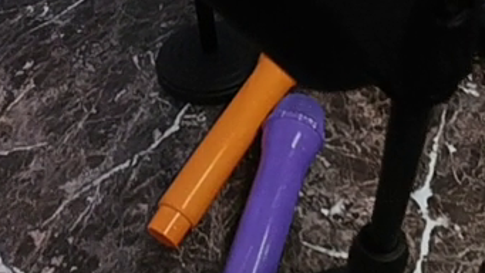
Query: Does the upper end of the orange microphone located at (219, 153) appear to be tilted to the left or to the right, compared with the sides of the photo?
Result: Right
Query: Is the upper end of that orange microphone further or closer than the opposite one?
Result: Further
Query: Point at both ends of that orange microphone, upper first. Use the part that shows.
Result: (279, 66) and (159, 240)
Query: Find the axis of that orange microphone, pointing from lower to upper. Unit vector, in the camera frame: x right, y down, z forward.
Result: x=0.49, y=-0.73, z=0.48
